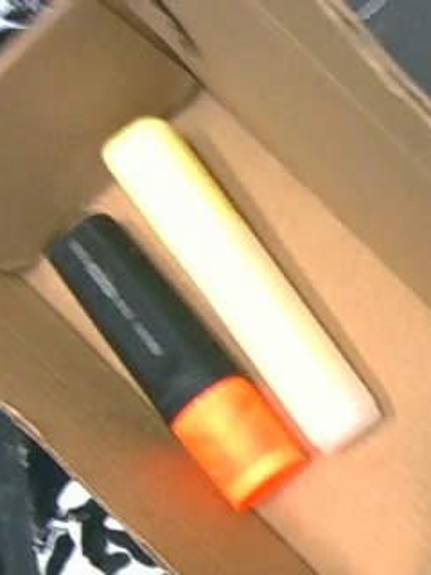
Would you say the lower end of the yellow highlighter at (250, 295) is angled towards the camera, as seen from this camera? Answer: Yes.
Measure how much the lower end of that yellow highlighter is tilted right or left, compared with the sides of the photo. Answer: Right by 35°.
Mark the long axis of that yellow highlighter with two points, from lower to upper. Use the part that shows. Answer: (353, 439) and (128, 124)
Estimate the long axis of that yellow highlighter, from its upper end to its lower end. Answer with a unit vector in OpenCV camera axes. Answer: (0.49, 0.79, -0.37)
